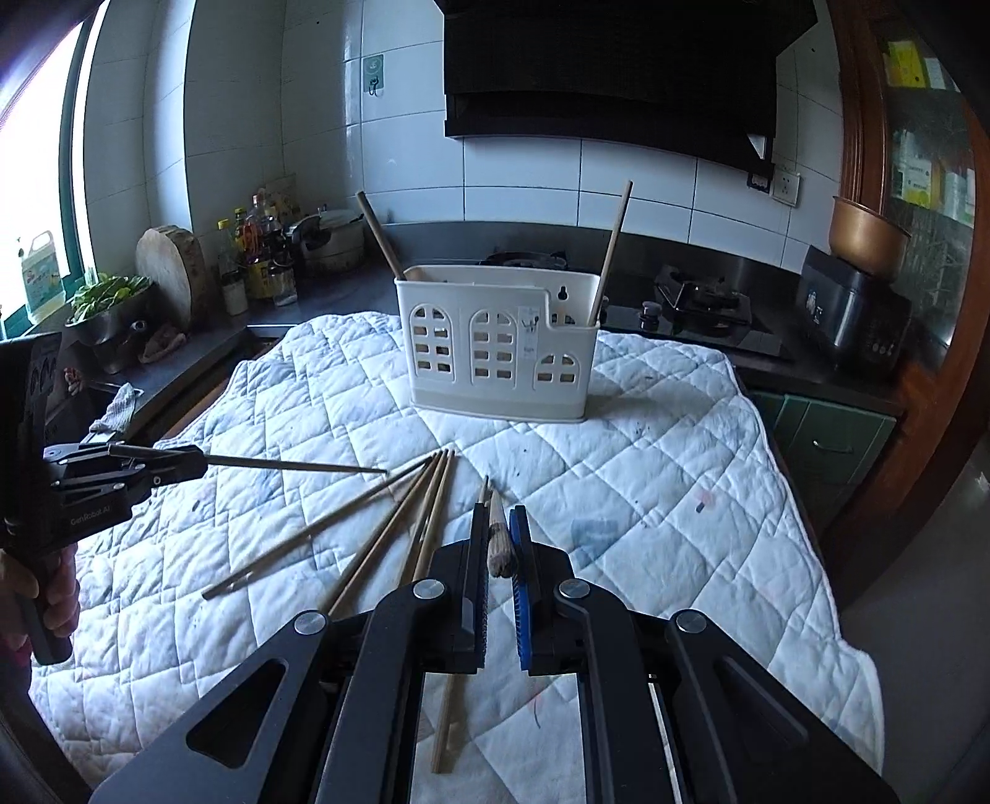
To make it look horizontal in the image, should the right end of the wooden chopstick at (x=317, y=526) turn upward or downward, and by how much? turn it 33° down
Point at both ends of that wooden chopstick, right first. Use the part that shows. (x=434, y=451) and (x=203, y=599)
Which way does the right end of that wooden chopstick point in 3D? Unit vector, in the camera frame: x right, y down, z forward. [0.70, -0.42, 0.58]
